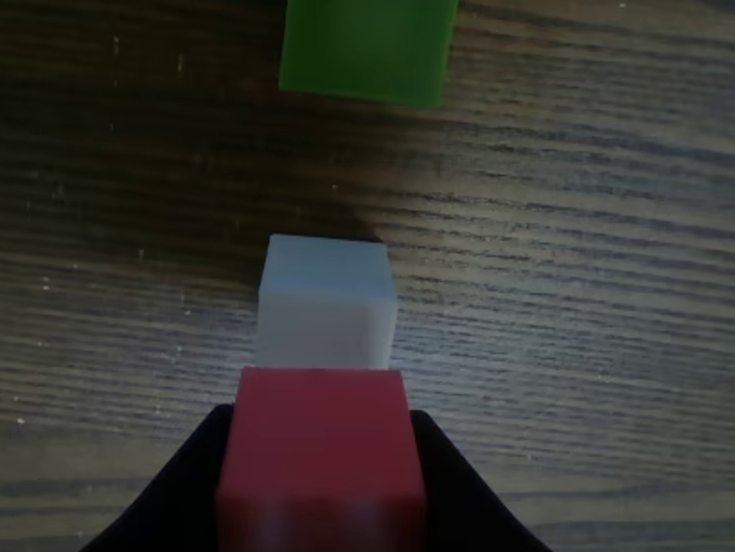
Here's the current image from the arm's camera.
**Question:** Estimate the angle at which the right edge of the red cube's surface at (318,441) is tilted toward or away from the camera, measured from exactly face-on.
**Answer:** 3° away from the camera

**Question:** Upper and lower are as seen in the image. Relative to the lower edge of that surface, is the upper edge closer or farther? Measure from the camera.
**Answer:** farther

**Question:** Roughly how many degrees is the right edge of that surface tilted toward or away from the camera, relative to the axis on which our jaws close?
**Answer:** 2° away from the camera

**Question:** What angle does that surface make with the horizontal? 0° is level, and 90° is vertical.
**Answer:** 87°

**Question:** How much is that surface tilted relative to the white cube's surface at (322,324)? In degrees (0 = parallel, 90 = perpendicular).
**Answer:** 83°

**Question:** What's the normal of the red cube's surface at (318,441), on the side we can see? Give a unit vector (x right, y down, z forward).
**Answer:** x=0.07, y=-0.87, z=-0.49

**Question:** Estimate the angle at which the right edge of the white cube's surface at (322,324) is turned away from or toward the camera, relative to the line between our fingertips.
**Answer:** 3° away from the camera

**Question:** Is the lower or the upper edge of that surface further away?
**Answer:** the lower edge

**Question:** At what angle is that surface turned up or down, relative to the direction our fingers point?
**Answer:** 9° up

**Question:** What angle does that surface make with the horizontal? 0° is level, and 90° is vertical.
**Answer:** 5°

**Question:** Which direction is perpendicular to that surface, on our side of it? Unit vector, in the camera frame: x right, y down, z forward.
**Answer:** x=0.08, y=0.37, z=-0.92

